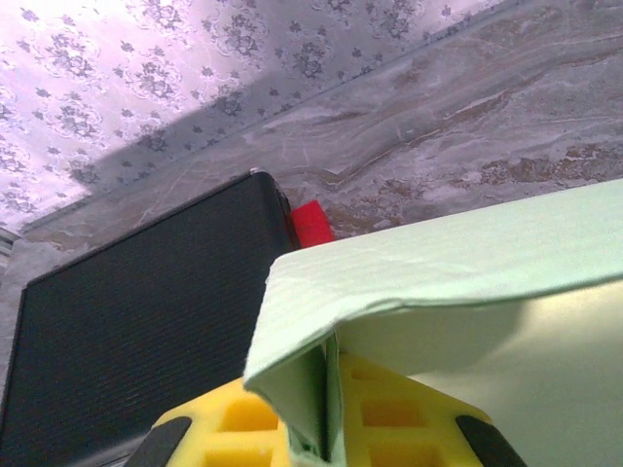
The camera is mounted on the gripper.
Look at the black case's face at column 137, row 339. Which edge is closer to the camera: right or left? The right edge.
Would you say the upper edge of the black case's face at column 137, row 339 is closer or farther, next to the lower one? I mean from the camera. Farther.
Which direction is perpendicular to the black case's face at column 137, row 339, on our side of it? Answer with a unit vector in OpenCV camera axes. [-0.35, -0.47, -0.81]
